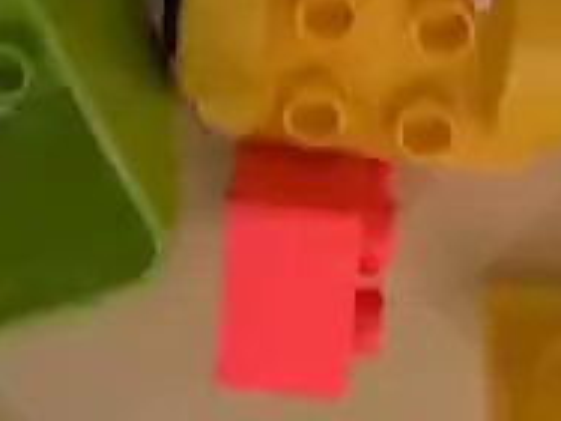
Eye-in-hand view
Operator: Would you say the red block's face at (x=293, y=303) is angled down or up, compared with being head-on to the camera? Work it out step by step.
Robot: Normal (right, down, forward): [-0.09, 0.61, -0.79]
Result: down
